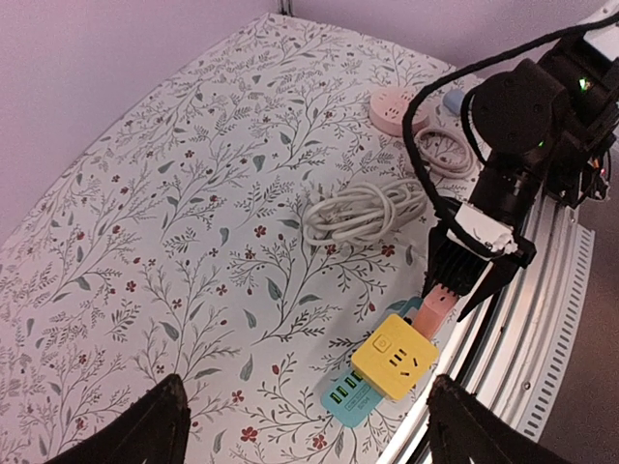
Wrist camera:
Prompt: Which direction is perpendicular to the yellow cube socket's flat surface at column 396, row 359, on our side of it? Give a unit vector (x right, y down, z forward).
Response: x=-0.11, y=-0.49, z=-0.86

